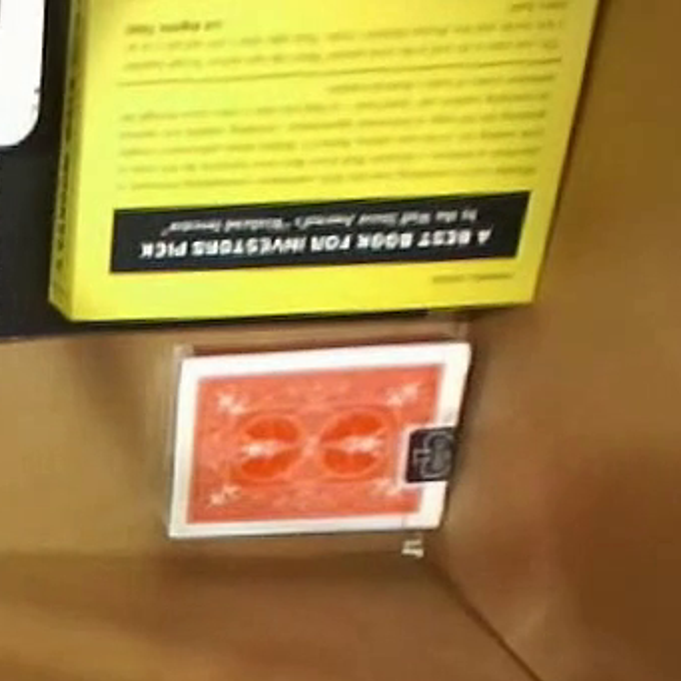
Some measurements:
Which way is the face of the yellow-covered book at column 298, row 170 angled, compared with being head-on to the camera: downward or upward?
Down.
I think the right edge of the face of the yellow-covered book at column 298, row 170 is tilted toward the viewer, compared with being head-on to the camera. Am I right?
No.
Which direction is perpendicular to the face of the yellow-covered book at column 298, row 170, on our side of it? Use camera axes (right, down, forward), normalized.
[0.25, 0.28, -0.93]
